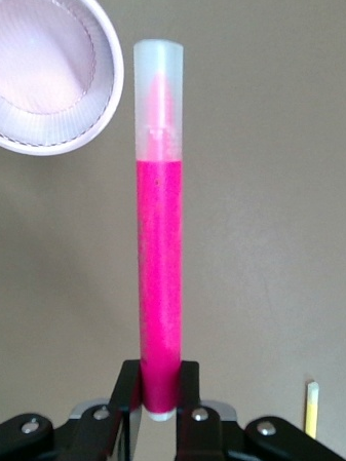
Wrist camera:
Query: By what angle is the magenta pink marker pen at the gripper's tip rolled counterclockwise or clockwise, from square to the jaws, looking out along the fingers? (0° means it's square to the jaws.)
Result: CW by 1 degree
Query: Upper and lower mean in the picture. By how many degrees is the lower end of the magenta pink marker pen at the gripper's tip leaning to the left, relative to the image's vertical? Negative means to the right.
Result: 0
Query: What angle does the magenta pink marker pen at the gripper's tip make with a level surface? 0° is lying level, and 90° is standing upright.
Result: 16 degrees
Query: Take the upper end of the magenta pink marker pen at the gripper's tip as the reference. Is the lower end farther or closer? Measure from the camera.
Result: farther
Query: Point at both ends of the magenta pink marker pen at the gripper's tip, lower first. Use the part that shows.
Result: (159,420) and (159,40)
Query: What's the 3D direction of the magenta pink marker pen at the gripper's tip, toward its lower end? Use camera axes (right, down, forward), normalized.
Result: (0.00, 0.99, 0.16)
